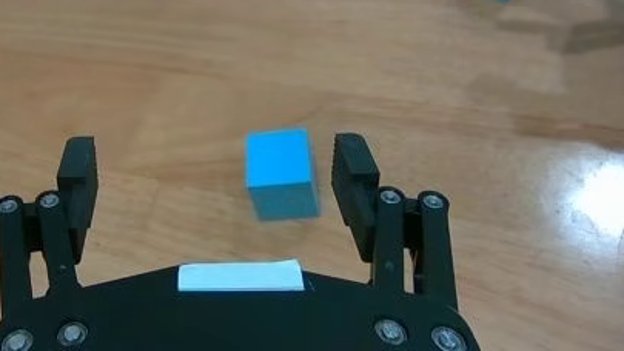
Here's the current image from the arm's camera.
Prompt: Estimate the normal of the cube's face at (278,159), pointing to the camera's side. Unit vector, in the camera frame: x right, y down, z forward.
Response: [-0.13, -0.53, -0.84]

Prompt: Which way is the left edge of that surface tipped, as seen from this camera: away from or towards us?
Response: away

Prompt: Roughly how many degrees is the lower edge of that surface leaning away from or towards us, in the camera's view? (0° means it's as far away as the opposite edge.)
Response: 34° towards

